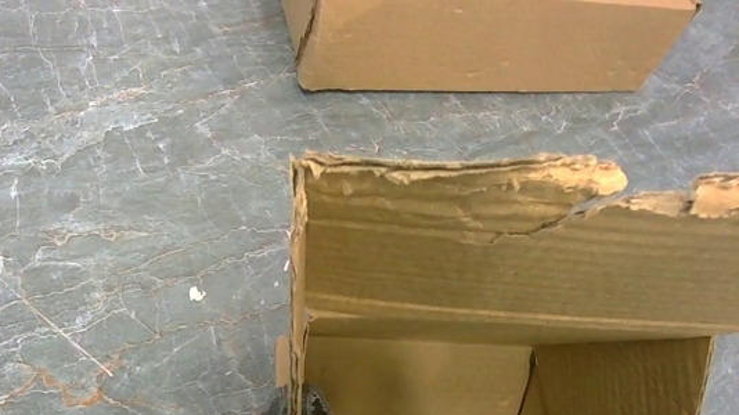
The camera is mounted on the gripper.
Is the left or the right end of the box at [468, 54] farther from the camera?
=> Right.
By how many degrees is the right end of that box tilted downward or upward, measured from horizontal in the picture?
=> Up by 1 deg.
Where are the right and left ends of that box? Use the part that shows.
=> [685, 51] and [286, 57]
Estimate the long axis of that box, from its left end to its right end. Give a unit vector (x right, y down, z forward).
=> (0.93, -0.07, 0.36)
